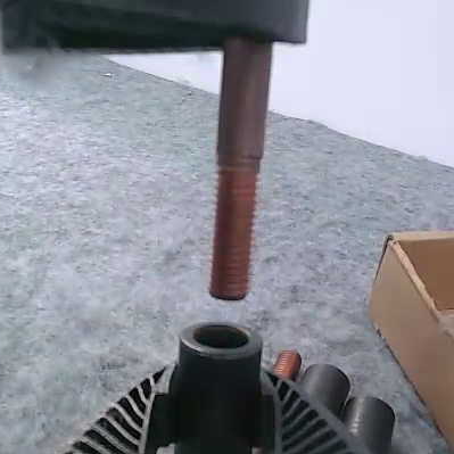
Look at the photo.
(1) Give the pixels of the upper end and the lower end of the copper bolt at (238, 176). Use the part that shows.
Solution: (248, 39) and (229, 300)
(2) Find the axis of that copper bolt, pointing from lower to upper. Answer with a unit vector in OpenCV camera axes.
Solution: x=0.07, y=-0.99, z=-0.15
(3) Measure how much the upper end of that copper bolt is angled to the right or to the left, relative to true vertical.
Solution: 1° to the left
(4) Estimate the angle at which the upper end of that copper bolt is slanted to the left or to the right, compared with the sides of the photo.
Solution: 4° to the right
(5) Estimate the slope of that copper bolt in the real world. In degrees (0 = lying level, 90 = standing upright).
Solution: 71°
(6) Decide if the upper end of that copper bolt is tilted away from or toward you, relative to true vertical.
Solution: Away from me
